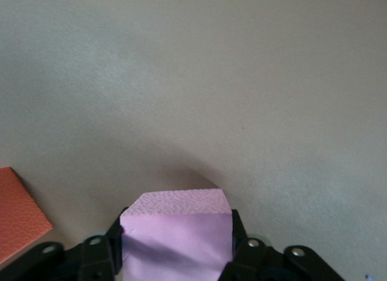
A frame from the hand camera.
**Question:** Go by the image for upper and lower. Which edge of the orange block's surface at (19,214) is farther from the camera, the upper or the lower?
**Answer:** the upper edge

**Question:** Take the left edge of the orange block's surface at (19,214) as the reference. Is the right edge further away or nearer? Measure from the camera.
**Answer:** further away

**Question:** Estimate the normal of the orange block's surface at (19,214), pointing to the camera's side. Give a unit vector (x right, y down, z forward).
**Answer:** [0.82, -0.56, -0.07]

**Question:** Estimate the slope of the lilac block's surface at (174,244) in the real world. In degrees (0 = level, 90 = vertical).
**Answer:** 5°

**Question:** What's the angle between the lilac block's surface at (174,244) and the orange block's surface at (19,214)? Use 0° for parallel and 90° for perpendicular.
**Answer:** 86°

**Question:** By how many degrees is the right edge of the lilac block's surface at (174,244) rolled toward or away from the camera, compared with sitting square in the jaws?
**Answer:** toward the camera by 1°

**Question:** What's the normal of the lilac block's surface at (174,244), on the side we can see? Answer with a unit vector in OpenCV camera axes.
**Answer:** [-0.03, -0.04, -1.00]

